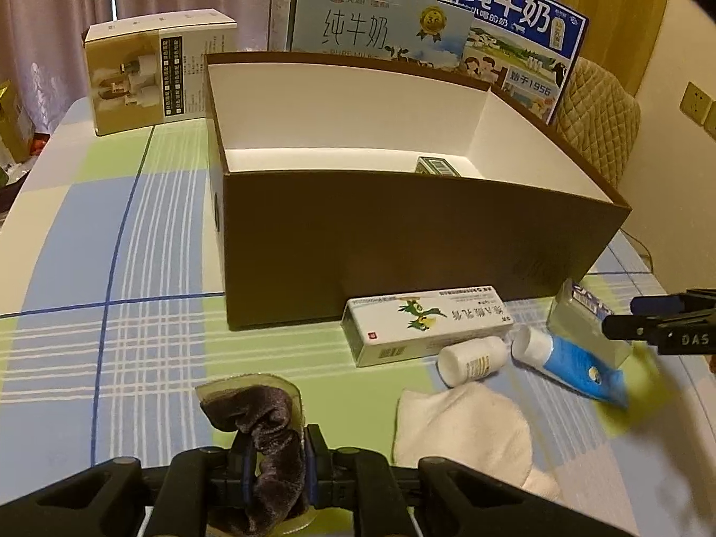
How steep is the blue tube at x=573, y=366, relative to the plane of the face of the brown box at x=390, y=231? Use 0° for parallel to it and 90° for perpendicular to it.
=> 25 degrees
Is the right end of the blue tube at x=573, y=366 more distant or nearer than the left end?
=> more distant
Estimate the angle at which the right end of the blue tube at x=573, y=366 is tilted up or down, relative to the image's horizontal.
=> down by 27 degrees
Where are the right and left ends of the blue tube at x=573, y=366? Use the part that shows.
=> x=631, y=397 and x=512, y=337
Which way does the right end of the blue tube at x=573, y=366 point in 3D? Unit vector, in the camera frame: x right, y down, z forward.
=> (0.92, 0.35, 0.16)
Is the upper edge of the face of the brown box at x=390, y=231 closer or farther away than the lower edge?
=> closer
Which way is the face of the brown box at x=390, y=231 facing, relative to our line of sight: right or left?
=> right
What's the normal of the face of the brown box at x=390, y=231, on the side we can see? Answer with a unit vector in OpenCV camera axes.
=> (0.30, 0.71, -0.64)
